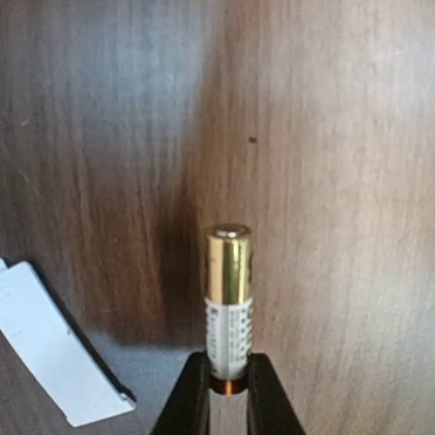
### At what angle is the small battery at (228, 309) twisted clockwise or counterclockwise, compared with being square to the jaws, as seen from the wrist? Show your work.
Ends: upper (229, 225); lower (226, 394)
Axis, lower to upper (right, down, forward): (0.00, -0.94, -0.33)
Fingers: (0.03, -0.53, 0.85)
Result: 0 degrees

